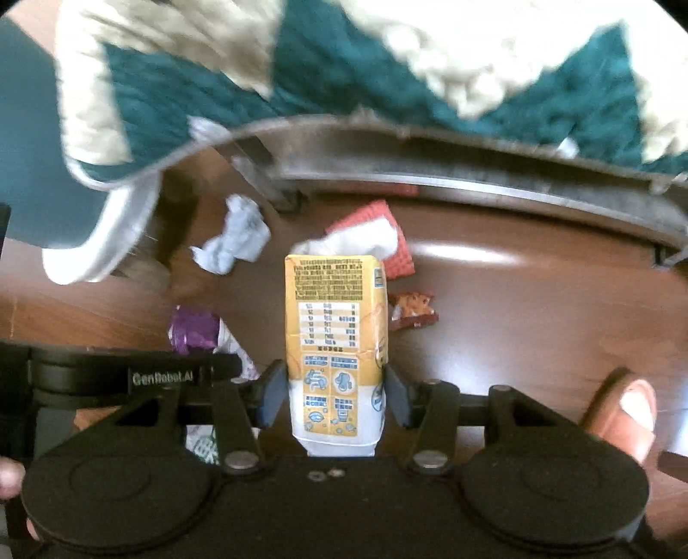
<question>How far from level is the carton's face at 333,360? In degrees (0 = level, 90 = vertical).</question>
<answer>10 deg</answer>
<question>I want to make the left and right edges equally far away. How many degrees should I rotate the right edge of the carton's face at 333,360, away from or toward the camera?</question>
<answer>Turn it away from the camera by 13 deg</answer>
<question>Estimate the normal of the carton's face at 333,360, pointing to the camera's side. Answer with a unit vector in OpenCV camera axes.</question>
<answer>[-0.20, -0.03, -0.98]</answer>
